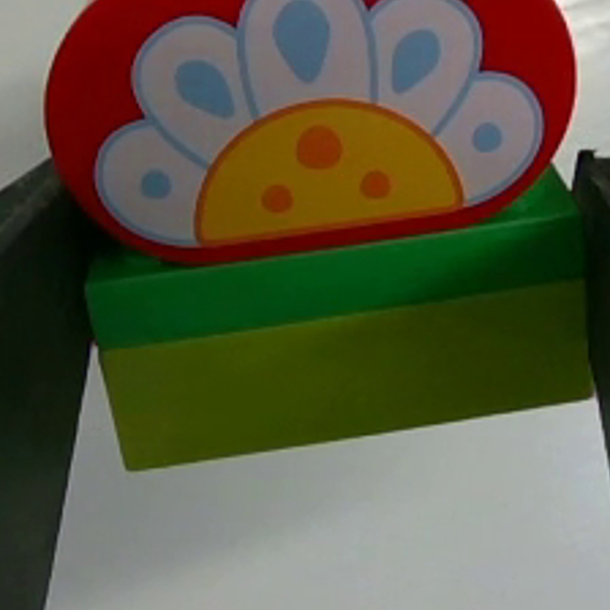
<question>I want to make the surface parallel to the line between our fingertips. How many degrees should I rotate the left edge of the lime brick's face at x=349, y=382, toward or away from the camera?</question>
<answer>Turn it 6° away from the camera</answer>
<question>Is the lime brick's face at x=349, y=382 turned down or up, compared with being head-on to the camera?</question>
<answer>Down</answer>
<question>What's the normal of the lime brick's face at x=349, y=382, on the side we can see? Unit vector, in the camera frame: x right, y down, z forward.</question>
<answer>(0.04, 0.61, -0.79)</answer>
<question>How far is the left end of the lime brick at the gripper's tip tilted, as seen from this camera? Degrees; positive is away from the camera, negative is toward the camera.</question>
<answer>1</answer>
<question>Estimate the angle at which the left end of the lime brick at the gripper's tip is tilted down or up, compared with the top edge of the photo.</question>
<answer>9° down</answer>
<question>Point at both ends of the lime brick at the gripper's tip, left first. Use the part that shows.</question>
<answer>x=106, y=416 and x=595, y=340</answer>
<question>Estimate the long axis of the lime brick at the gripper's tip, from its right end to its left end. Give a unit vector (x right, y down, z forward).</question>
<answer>(-0.99, 0.14, 0.05)</answer>
